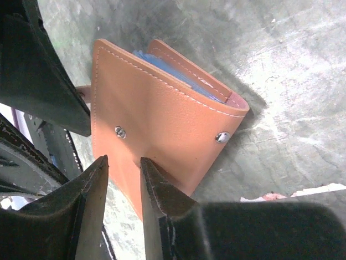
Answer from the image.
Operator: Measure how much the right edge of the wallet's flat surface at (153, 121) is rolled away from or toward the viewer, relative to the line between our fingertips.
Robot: toward by 38 degrees
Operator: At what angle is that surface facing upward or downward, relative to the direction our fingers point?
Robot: up by 13 degrees
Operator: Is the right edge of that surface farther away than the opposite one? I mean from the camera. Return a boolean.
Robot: false
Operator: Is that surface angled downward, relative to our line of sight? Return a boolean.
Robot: true
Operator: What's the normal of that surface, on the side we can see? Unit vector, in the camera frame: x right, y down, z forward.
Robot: x=-0.51, y=0.46, z=-0.73
